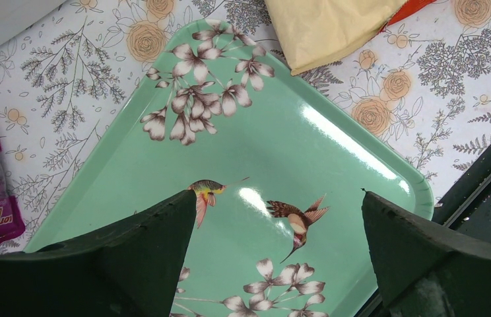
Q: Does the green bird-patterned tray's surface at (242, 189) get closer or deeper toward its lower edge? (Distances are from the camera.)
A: deeper
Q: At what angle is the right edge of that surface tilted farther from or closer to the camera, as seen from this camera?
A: 8° closer
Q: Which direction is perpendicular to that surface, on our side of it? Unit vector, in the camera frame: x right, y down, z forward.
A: (-0.12, 0.08, -0.99)
